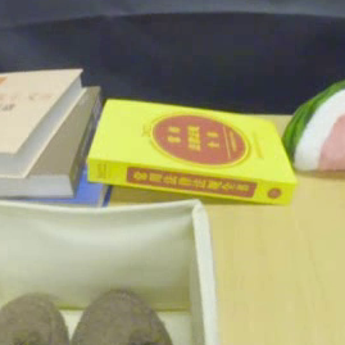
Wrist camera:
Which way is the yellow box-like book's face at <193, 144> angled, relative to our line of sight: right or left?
Right.

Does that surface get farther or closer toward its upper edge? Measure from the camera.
Farther.

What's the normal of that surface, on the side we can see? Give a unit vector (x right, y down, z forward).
(0.13, -0.78, -0.61)

